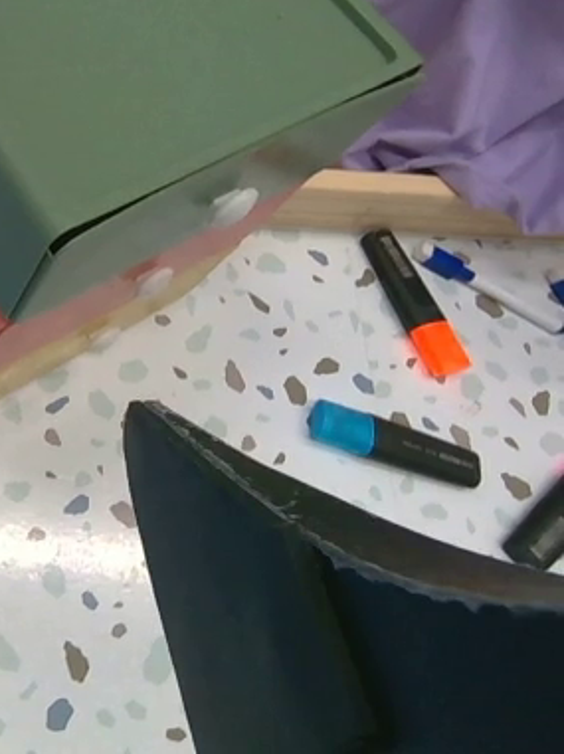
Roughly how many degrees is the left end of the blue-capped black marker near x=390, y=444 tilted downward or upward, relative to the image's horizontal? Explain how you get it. Ends: left x=309, y=416; right x=481, y=476
Result: Up by 19 degrees.
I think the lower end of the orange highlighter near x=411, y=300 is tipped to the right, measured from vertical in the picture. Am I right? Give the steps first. Ends: lower x=454, y=373; upper x=370, y=231
Result: Yep.
